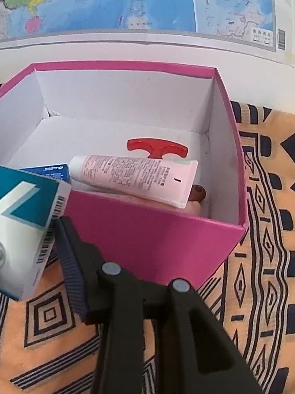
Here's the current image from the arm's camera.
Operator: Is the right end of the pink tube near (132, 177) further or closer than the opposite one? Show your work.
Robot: Ends: right (195, 186); left (67, 169)
Axis, left to right (right, down, forward): (0.93, 0.16, -0.34)
Result: closer
